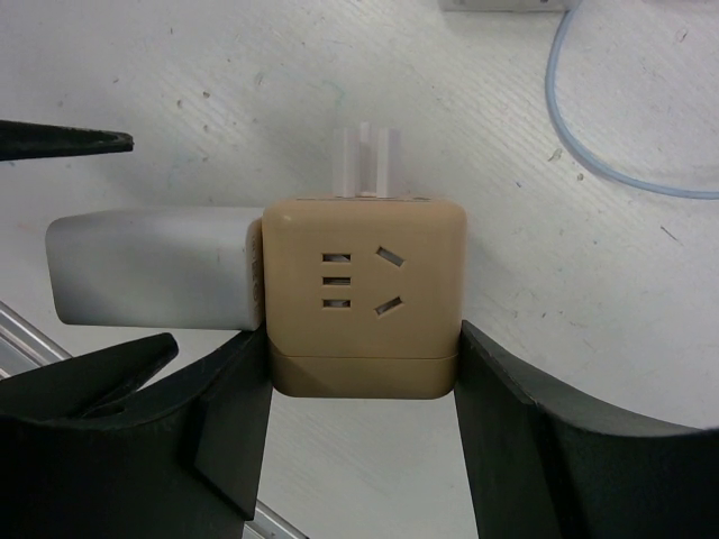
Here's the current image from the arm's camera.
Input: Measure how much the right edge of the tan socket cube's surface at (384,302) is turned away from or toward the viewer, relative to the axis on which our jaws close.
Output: Away by 1 deg
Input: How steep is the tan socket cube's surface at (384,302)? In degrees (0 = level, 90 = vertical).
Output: 11 deg
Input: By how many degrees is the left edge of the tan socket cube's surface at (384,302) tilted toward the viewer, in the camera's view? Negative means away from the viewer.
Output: 3
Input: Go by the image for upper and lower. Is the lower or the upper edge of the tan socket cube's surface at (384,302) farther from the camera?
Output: Lower
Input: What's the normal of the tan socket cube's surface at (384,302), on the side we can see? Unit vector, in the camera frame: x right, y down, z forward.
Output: x=0.00, y=0.23, z=-0.97
